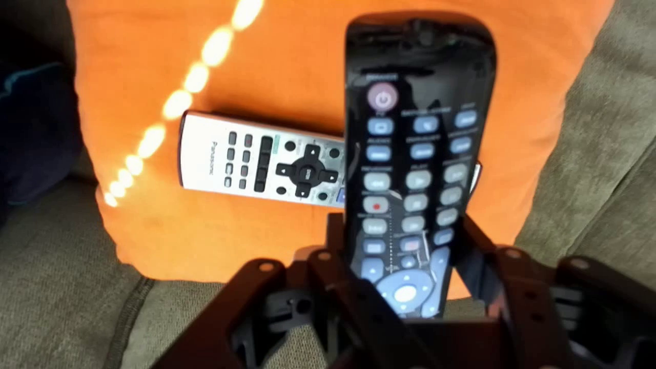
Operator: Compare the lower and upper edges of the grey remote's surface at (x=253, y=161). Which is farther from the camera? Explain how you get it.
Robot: Normal (right, down, forward): x=0.07, y=0.48, z=-0.87
Result: The lower edge
